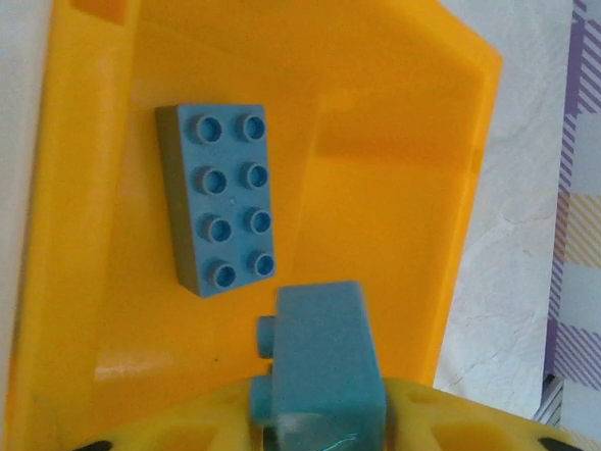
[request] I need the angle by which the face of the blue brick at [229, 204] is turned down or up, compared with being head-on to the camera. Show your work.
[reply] Normal (right, down, forward): x=0.54, y=0.17, z=-0.82
Result: 8° down
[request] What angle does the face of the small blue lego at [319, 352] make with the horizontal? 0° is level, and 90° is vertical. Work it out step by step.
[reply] Normal (right, down, forward): x=-0.06, y=-0.87, z=-0.50
Up: x=0.62, y=0.16, z=-0.77
Result: 78°
